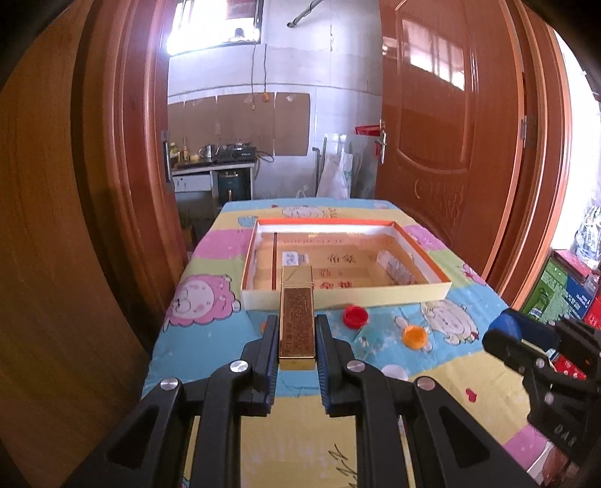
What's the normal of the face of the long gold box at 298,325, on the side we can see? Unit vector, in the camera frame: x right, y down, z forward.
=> [0.03, -0.72, -0.69]
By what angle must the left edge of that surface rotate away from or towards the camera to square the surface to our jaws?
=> turn it 1° away from the camera
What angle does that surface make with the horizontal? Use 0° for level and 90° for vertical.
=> 16°
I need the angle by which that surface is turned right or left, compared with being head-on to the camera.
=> 2° right
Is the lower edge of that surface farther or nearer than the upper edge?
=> nearer
